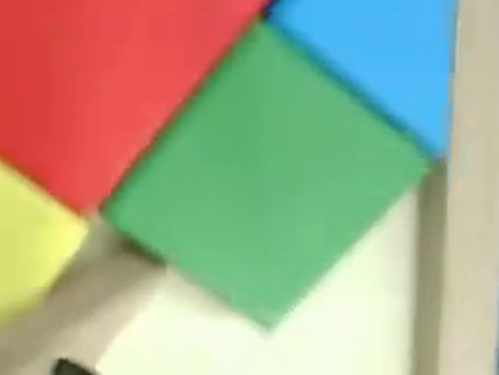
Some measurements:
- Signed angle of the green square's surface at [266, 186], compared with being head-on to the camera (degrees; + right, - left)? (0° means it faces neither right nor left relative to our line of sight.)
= 16
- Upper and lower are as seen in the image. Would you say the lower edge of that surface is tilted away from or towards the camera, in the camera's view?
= Away.
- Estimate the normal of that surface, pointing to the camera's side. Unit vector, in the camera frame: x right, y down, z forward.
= [0.24, 0.35, -0.90]
